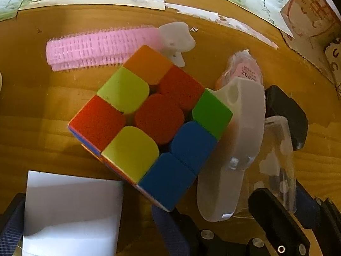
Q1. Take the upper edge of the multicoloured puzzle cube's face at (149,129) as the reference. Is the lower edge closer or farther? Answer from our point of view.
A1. Closer

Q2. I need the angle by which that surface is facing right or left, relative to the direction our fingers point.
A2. Left by 8°

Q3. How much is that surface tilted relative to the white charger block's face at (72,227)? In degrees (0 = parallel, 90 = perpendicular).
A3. 3°

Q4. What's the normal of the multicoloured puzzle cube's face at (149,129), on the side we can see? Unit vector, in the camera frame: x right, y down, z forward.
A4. (0.29, -0.25, -0.92)

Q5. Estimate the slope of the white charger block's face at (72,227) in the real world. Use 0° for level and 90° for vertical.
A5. 3°

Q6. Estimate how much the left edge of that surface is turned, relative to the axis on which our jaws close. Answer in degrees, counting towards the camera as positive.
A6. -10

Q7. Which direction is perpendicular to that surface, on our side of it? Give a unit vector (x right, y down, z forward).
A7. (0.25, -0.24, -0.94)

